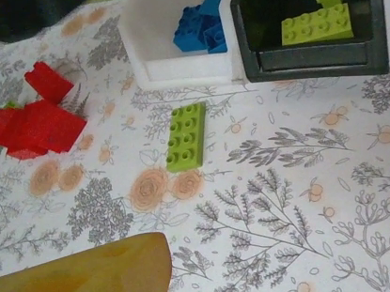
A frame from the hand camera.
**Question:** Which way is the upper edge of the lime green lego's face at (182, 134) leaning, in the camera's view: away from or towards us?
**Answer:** Away from us

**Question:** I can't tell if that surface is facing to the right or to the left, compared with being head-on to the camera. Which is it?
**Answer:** To the left

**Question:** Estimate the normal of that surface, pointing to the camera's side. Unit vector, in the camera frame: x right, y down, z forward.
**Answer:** (-0.53, -0.40, -0.75)

